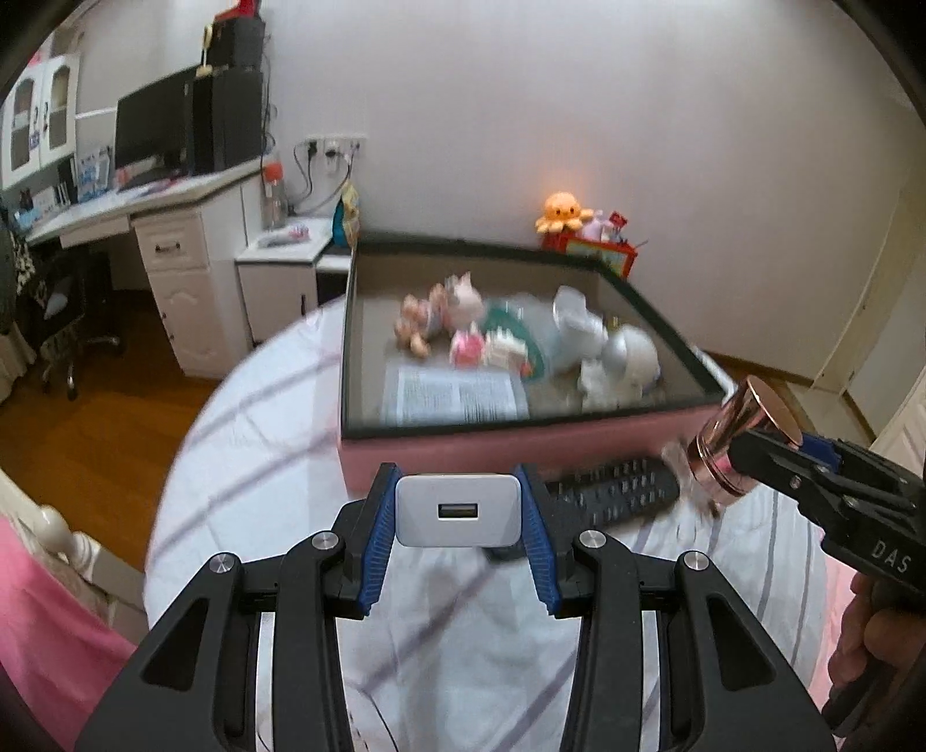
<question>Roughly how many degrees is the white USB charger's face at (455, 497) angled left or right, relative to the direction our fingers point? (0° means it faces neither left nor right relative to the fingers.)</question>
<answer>Left by 13°.</answer>
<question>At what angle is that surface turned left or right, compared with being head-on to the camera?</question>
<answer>Left by 10°.</answer>
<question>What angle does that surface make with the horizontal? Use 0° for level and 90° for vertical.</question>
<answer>41°.</answer>
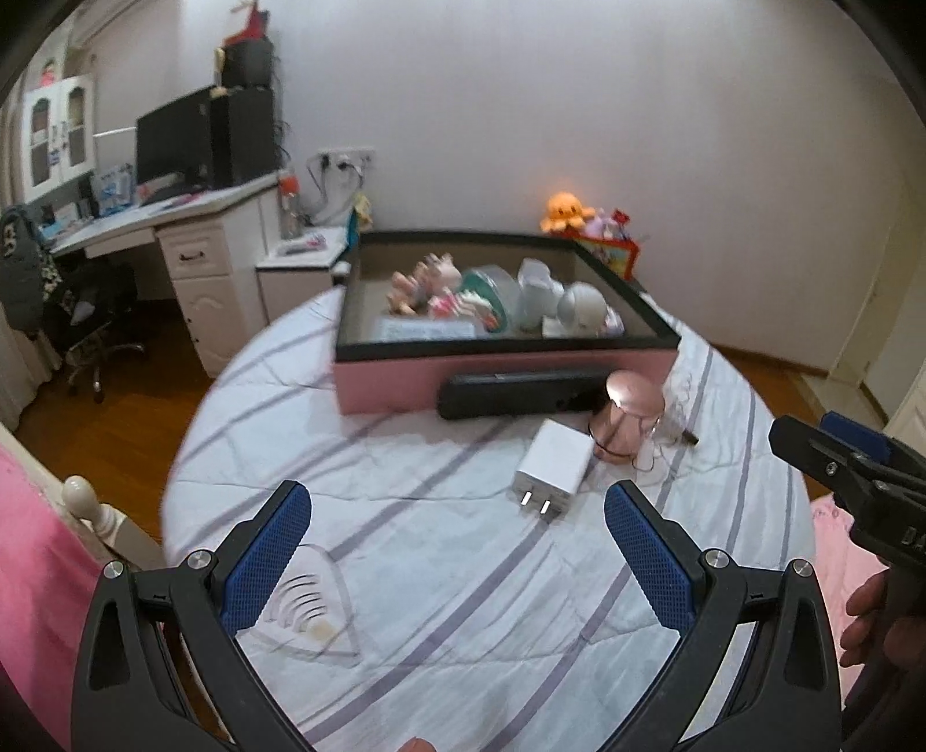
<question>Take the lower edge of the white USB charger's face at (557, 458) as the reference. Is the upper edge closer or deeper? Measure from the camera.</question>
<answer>Deeper.</answer>
